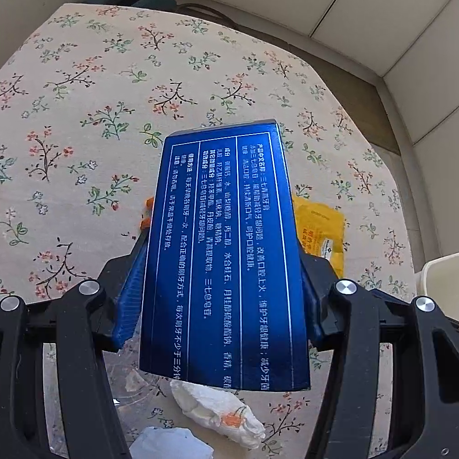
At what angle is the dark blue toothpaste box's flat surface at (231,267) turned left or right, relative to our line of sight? 12° left
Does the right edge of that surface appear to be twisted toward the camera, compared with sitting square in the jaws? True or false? true
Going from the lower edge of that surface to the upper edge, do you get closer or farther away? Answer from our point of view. farther away
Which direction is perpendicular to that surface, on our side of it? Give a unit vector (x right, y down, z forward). (-0.21, -0.41, -0.89)
